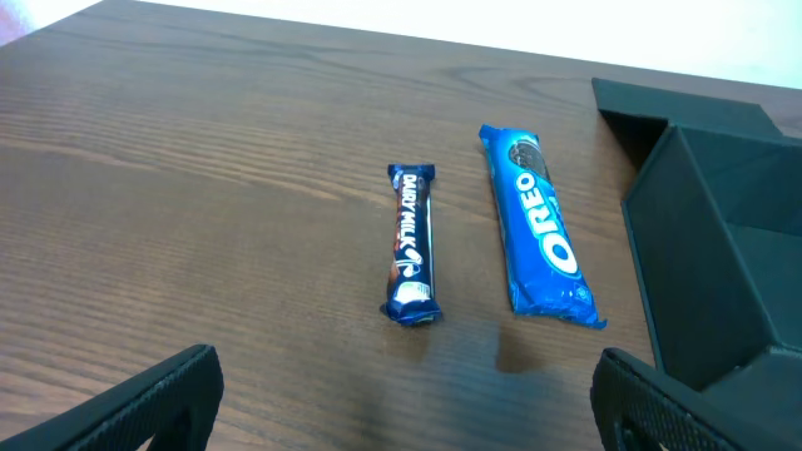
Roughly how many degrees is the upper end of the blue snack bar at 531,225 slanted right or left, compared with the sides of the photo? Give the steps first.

Ends: upper 504,118; lower 559,336
Result: 14 degrees left

